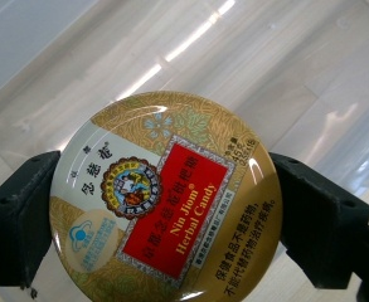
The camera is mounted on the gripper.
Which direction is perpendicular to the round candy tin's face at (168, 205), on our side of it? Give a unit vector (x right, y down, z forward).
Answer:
(0.16, -0.05, -0.99)
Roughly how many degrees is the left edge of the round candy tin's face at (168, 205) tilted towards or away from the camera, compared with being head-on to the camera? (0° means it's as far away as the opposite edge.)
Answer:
6° towards
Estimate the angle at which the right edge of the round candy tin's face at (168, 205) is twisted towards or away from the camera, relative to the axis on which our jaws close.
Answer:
1° towards
